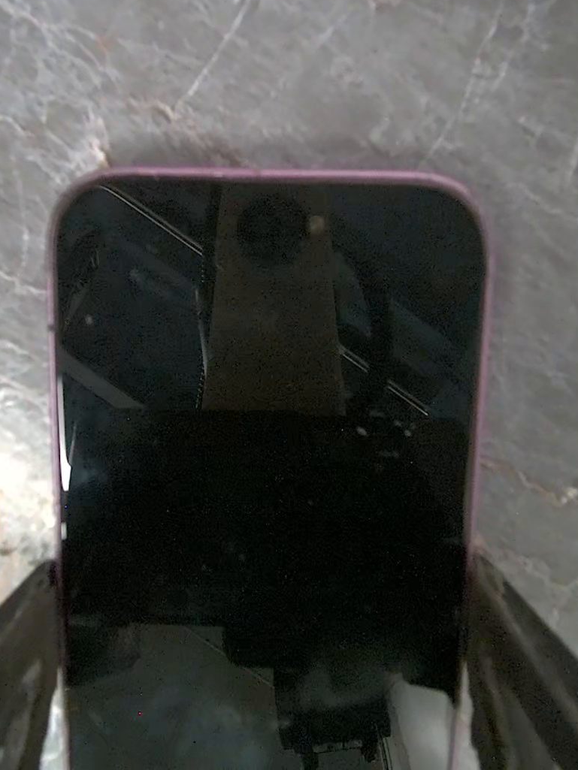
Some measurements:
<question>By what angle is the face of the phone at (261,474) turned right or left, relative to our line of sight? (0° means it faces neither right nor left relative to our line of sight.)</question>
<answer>0 degrees</answer>
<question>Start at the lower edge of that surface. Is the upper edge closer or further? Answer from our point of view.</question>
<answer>closer</answer>
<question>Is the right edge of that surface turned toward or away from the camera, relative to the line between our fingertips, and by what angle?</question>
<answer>toward the camera by 1 degree</answer>
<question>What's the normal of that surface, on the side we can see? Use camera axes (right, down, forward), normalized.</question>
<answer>(0.05, 0.24, -0.97)</answer>
